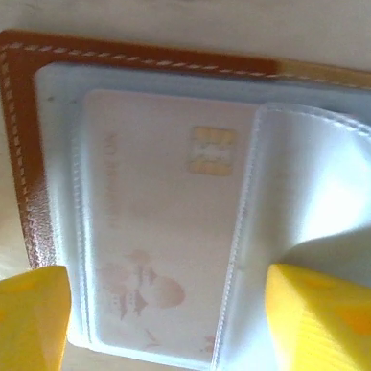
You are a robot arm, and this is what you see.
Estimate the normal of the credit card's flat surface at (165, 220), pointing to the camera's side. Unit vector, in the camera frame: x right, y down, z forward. [-0.14, 0.56, -0.82]
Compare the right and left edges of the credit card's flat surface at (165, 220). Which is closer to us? right
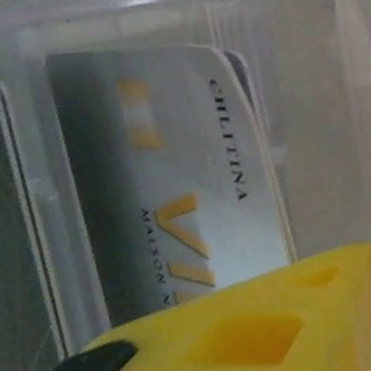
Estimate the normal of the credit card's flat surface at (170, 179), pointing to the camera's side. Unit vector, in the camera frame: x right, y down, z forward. [-0.65, 0.28, -0.71]
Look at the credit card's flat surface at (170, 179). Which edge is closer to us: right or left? right
